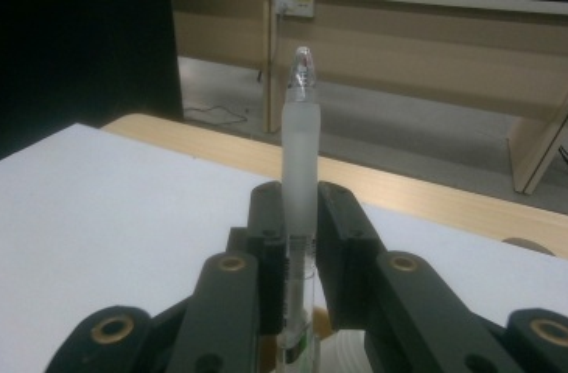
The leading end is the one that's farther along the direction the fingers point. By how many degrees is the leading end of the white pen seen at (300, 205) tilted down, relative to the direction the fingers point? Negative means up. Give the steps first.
Ends: upper (304, 47); lower (296, 371)
Axis, lower to upper (right, down, forward): (0.03, -0.99, 0.13)
Fingers: (-0.05, -0.31, 0.95)
Result: -65
